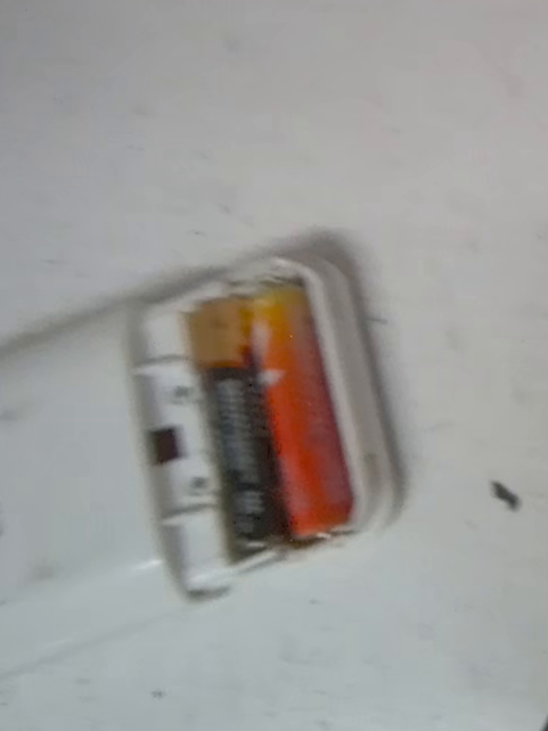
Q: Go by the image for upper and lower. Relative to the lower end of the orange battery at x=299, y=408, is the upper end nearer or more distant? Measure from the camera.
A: more distant
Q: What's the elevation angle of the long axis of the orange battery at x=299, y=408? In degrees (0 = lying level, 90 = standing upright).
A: 2°
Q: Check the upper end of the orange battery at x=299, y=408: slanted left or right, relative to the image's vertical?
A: left
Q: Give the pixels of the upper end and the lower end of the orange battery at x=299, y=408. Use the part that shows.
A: x=272, y=284 and x=326, y=532
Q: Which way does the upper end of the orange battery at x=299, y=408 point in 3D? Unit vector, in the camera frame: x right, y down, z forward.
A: (-0.21, -0.95, 0.21)
